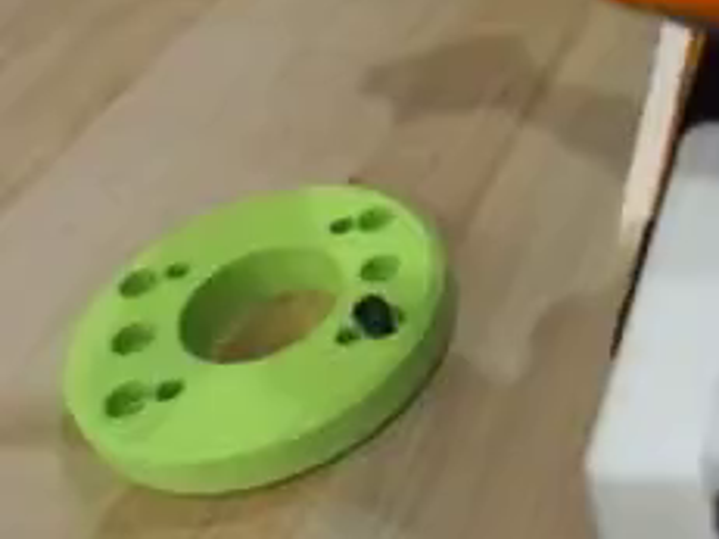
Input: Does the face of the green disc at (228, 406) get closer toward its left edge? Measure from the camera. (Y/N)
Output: N
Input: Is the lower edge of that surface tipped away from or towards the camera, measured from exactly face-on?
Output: towards
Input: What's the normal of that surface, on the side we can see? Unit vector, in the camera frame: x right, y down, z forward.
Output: x=-0.25, y=-0.63, z=-0.74
